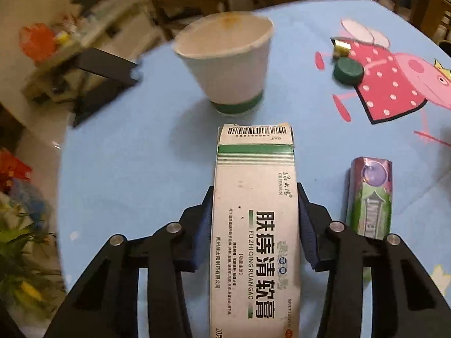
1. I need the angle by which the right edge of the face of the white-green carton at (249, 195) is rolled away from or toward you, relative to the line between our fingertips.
3° toward me
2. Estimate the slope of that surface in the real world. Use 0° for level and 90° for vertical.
6°
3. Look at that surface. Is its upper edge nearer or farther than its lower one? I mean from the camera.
farther
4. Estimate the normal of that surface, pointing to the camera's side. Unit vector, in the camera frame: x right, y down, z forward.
[-0.16, -0.40, -0.90]
